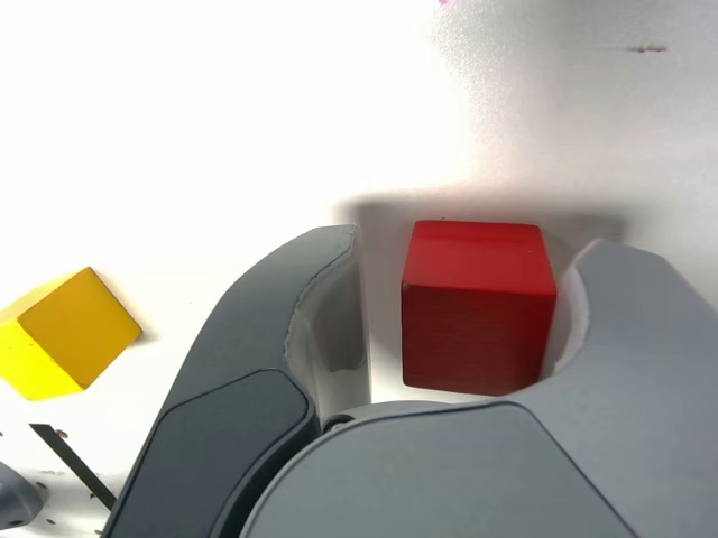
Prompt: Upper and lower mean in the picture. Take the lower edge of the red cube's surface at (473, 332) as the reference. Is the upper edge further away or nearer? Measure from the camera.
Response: nearer

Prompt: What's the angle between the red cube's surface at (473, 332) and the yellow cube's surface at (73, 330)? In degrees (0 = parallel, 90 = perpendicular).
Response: 90°

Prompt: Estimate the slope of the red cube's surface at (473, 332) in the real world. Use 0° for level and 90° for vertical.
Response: 5°

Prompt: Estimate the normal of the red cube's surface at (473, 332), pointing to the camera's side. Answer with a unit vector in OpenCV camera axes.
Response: [-0.25, 0.47, -0.85]

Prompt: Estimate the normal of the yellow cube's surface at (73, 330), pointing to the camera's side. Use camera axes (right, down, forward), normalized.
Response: [0.88, -0.26, -0.40]

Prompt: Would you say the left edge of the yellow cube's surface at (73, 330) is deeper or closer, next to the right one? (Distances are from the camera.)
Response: closer

